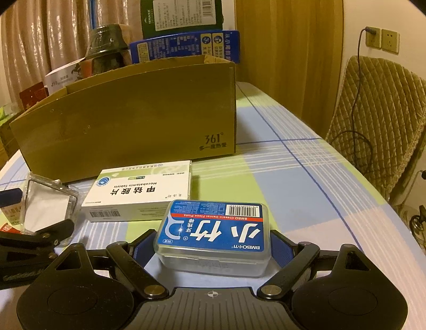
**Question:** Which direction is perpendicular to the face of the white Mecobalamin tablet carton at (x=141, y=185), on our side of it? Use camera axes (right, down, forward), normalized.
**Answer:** x=-0.05, y=-0.83, z=-0.56

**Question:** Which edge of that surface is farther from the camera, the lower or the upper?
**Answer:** the upper edge

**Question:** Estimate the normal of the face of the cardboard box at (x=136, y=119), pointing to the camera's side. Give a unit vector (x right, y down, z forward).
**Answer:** x=0.19, y=0.57, z=-0.80

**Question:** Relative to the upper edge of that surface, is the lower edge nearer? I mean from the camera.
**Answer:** no

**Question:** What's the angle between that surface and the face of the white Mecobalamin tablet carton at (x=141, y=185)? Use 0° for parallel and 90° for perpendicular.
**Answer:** 88°

